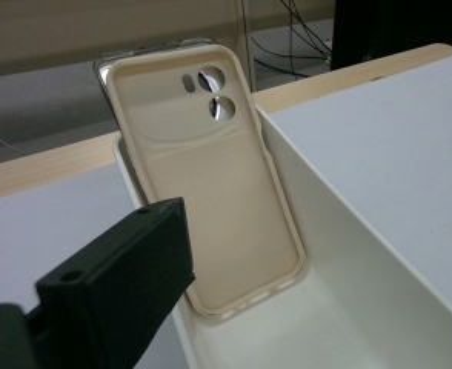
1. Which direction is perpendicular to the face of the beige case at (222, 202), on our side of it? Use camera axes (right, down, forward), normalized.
[0.16, -0.02, -0.99]
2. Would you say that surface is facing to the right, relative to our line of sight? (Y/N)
Y
